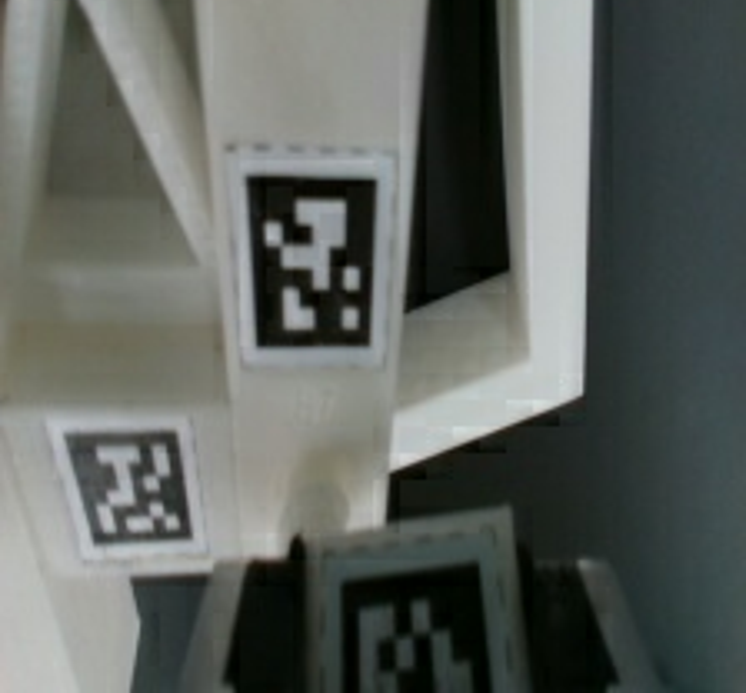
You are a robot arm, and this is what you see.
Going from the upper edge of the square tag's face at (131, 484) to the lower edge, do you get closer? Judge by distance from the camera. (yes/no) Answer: No
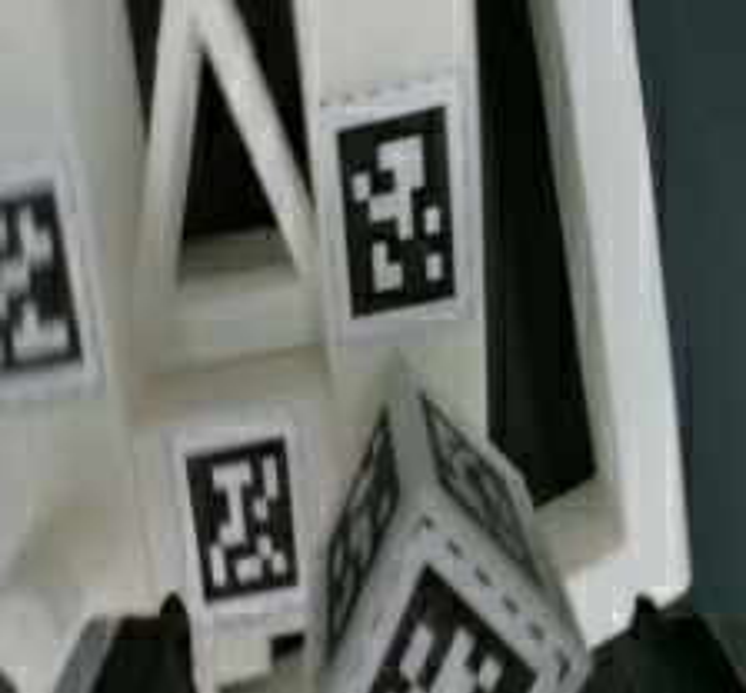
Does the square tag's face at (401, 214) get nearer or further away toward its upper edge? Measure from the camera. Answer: Nearer
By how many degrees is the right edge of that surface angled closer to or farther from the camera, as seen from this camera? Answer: 4° farther from the camera
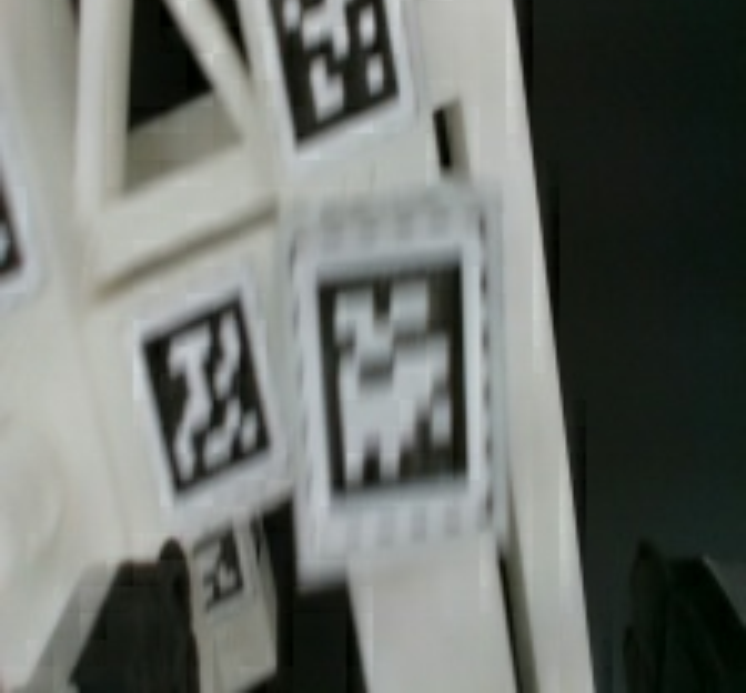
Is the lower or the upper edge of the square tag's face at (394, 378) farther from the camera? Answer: The lower edge
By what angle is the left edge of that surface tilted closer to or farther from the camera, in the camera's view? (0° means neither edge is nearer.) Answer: 5° closer to the camera
